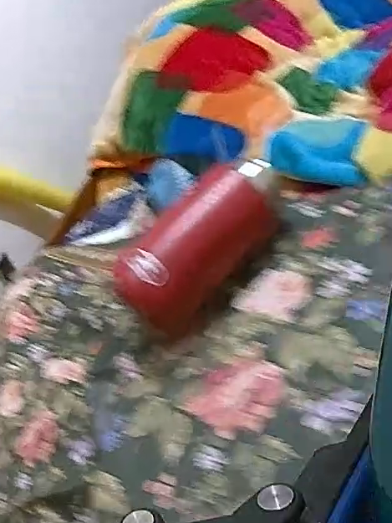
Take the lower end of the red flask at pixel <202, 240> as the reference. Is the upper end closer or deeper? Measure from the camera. Deeper.
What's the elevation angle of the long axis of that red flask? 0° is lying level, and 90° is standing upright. 0°.
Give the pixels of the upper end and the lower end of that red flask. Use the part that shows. <274, 170> and <135, 314>
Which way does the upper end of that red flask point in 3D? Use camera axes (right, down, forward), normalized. [0.70, -0.67, 0.25]
